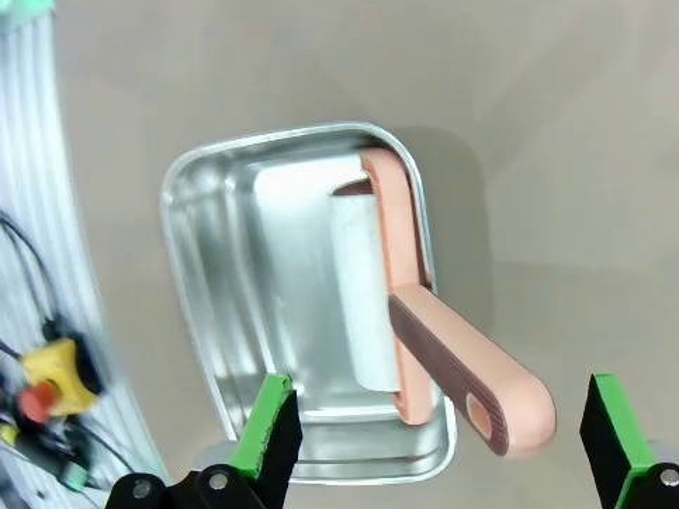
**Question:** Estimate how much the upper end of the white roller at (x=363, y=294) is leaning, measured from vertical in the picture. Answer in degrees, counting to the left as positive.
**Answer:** 8

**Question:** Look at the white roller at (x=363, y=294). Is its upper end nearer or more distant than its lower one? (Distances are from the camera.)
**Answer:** nearer

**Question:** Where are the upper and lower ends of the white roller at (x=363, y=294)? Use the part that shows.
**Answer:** (x=351, y=193) and (x=378, y=394)

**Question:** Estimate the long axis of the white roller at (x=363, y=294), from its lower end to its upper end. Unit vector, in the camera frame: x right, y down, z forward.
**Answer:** x=-0.13, y=-0.96, z=-0.23

